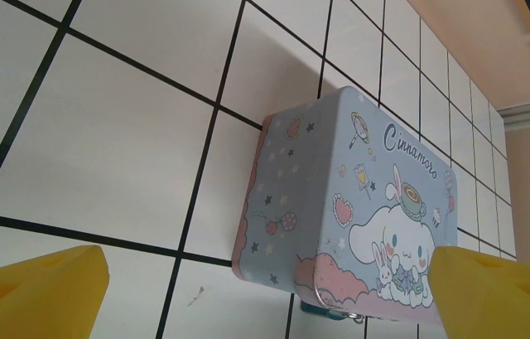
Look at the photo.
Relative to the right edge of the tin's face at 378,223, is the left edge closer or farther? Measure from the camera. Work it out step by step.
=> Normal (right, down, forward): [0.64, -0.09, -0.76]
Result: Closer
